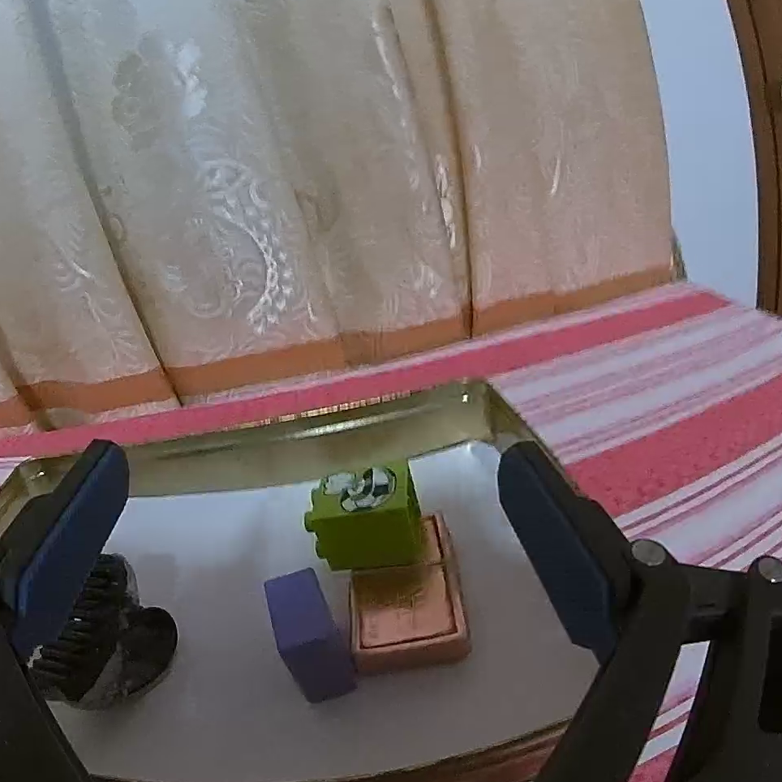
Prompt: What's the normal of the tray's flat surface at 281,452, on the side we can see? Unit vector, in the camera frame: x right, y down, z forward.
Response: [0.15, 0.30, -0.94]

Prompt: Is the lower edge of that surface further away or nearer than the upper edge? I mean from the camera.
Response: further away

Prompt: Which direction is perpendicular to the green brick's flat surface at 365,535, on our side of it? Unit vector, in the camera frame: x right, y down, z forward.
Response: [-0.01, 0.38, -0.92]

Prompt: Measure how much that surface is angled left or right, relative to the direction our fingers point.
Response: 9 degrees left

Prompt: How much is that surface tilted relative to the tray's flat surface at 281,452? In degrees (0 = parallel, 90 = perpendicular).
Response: 10 degrees

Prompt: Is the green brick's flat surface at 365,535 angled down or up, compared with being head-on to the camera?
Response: down

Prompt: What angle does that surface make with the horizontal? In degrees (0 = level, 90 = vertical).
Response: 83 degrees

